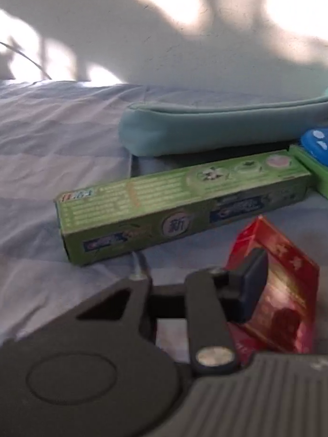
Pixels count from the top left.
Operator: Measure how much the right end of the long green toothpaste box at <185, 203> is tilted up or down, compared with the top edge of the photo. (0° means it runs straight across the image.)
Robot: 16° up
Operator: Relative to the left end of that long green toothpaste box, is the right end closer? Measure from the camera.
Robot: no
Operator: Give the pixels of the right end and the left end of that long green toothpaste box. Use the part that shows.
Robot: <310, 168> and <62, 238>
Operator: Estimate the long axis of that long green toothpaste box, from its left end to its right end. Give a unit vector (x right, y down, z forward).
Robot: x=0.93, y=-0.27, z=0.26
